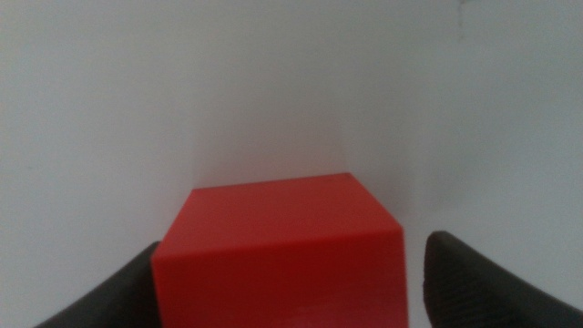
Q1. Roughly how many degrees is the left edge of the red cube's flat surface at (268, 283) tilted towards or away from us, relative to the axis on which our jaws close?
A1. 4 degrees towards

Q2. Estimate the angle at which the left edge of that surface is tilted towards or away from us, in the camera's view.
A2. 1 degree towards

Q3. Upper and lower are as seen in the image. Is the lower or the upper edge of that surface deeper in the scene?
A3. Lower

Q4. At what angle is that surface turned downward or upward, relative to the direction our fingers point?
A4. 14 degrees up

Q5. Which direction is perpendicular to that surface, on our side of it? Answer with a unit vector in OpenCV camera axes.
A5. [0.07, 0.12, -0.99]

